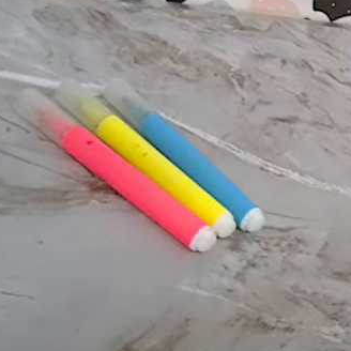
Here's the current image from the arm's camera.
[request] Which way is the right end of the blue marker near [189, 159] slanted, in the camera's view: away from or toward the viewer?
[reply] Toward the viewer.
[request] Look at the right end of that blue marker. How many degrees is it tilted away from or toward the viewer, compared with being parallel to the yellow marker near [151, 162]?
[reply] 4 degrees toward the viewer.
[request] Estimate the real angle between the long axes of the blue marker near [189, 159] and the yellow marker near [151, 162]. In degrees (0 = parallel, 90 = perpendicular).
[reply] 4 degrees.
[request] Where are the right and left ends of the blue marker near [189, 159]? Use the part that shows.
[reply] [263, 225] and [107, 85]
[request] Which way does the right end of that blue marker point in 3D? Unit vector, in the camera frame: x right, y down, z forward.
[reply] [0.56, 0.54, -0.63]
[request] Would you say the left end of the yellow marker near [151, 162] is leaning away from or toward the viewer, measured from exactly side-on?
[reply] Away from the viewer.
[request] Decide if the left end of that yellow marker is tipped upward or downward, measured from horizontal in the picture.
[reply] Upward.
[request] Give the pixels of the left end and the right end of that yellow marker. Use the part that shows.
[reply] [59, 85] and [233, 231]
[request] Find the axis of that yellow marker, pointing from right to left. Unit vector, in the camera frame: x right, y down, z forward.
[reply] [-0.61, -0.54, 0.58]
